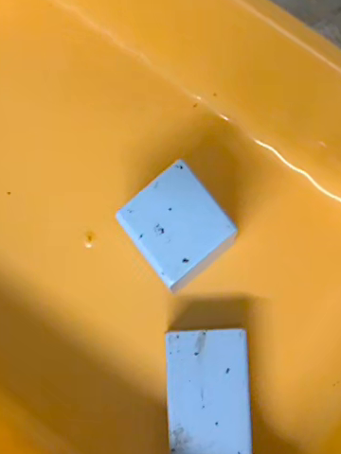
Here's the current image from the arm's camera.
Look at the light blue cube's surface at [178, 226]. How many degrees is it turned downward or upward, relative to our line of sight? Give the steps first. Normal (right, down, forward): [0.02, -0.13, -0.99]
Result: 7 deg upward
